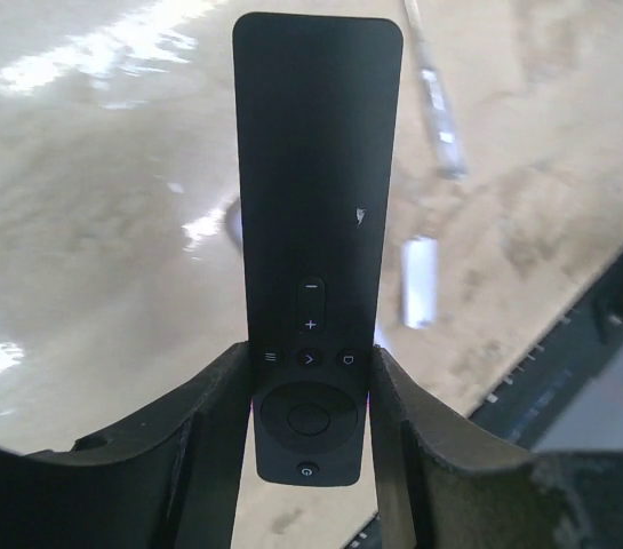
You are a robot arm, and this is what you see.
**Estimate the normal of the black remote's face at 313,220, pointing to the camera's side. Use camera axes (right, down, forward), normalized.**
(-0.07, 0.43, -0.90)

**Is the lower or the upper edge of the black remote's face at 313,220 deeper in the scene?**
Lower

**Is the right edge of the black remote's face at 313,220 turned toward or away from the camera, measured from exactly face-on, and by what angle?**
Toward by 4°

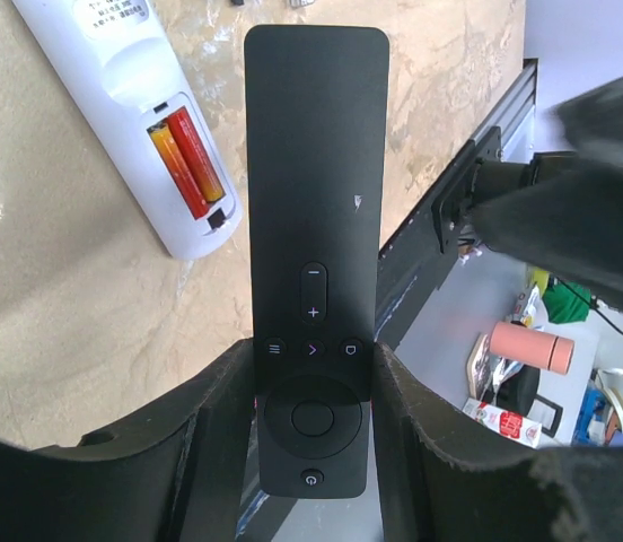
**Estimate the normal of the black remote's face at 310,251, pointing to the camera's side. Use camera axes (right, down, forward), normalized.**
(-0.05, 0.28, -0.96)

